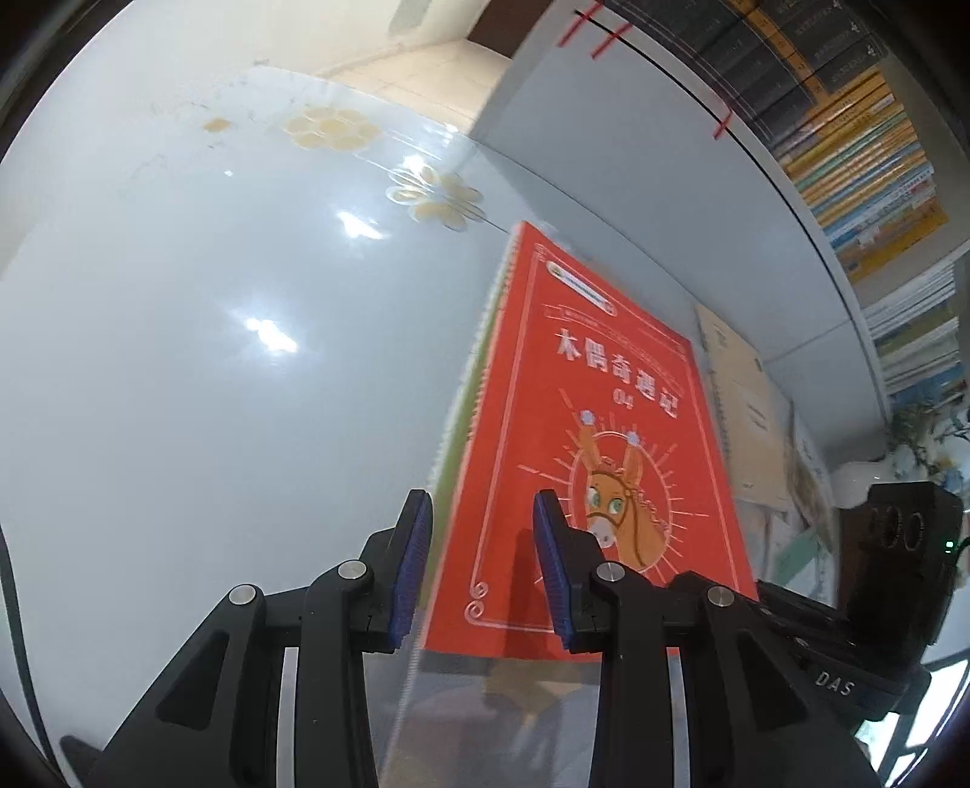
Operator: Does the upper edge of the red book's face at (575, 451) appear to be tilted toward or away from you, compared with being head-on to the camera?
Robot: Away
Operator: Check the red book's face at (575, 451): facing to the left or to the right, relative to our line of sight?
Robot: Right
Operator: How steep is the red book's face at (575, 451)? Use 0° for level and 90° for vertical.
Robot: 2 degrees
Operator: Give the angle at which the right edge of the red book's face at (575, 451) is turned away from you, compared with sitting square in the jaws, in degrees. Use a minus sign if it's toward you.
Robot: 24
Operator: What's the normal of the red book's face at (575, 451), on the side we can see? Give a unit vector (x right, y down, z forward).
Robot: (0.44, -0.41, -0.80)
